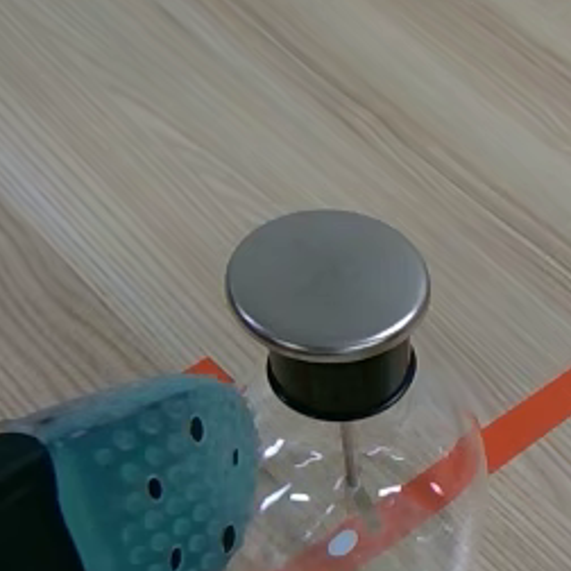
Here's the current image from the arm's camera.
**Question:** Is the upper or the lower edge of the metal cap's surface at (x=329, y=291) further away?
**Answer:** The upper edge

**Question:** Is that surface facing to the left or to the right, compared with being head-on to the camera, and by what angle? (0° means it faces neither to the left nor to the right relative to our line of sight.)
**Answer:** 4° to the left

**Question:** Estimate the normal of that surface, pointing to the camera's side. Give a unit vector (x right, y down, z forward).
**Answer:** x=-0.08, y=-0.67, z=-0.74

